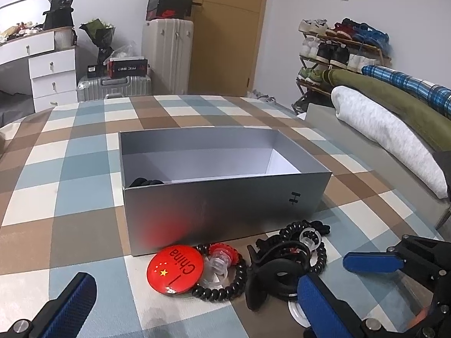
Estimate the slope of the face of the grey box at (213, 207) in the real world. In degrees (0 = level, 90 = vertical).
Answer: 89°
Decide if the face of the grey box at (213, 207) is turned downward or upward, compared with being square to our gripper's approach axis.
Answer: Down
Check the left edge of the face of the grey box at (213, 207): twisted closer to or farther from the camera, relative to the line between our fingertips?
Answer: Closer
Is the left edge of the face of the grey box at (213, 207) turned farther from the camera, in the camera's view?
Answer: No
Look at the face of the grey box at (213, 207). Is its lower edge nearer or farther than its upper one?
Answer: Farther
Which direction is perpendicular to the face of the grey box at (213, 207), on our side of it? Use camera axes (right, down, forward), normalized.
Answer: [0.40, 0.51, -0.76]
